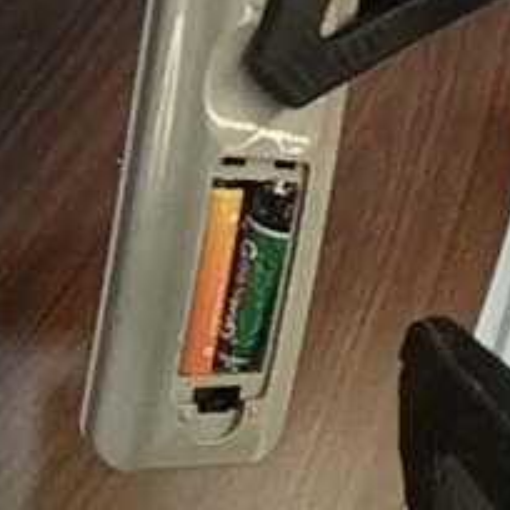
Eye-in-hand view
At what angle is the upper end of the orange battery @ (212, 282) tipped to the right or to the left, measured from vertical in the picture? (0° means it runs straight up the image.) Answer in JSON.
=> {"direction": "right", "degrees": 11}
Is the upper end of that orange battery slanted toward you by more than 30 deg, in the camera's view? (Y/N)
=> N
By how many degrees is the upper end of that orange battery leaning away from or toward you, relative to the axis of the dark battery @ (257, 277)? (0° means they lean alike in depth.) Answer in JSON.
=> {"direction": "away", "degrees": 1}
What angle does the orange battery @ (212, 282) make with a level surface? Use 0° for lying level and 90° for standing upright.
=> 40 deg
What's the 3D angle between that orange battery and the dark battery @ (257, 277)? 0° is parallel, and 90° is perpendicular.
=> 1 deg
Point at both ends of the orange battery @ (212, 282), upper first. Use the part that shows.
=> (229, 187) and (193, 377)
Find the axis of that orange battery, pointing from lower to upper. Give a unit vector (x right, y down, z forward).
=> [0.16, -0.96, -0.22]
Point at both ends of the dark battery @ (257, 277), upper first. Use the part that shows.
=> (276, 180) and (236, 373)
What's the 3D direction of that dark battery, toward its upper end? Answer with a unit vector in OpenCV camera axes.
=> [0.18, -0.96, -0.23]
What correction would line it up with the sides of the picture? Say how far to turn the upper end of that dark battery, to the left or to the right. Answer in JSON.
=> {"turn": "left", "degrees": 12}
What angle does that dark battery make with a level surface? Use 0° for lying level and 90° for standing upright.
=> 41 deg
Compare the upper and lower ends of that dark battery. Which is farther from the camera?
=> the lower end
